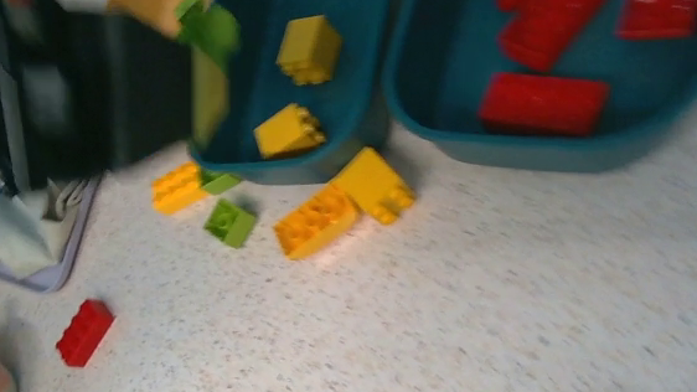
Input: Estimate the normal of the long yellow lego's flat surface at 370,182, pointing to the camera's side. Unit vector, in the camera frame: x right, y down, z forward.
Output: [-0.47, -0.27, -0.84]
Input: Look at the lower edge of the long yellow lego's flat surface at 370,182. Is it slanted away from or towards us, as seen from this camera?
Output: towards us
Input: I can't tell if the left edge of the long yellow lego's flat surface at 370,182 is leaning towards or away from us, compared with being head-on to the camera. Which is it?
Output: away from us
